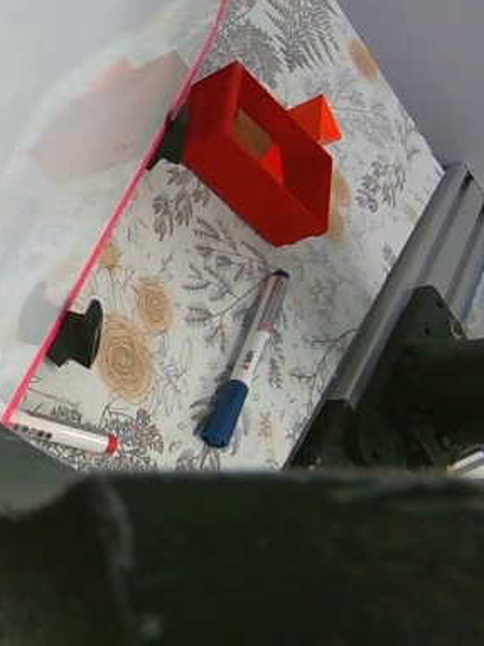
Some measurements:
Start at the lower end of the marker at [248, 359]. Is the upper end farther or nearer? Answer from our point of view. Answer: farther
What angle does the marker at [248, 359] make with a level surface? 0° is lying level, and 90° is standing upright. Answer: 2 degrees
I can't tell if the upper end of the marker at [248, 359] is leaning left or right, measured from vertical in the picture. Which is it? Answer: right
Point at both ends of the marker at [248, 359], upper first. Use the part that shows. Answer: [284, 271] and [212, 446]
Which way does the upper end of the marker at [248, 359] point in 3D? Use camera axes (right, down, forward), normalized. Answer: [0.24, -0.60, 0.76]
